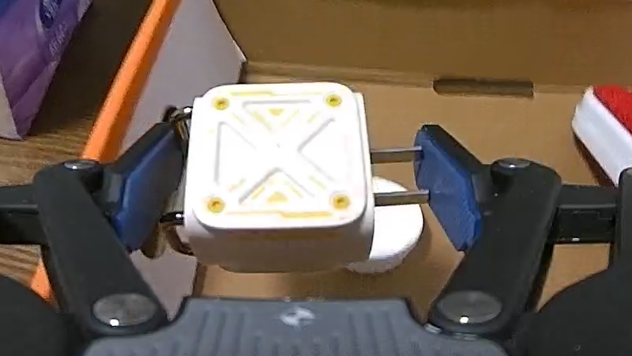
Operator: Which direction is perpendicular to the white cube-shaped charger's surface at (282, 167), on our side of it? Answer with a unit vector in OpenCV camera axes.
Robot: [0.01, -0.52, -0.85]
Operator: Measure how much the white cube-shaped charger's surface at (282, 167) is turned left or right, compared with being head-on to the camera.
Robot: left by 2 deg
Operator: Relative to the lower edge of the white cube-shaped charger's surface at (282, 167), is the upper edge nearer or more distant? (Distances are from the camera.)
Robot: more distant
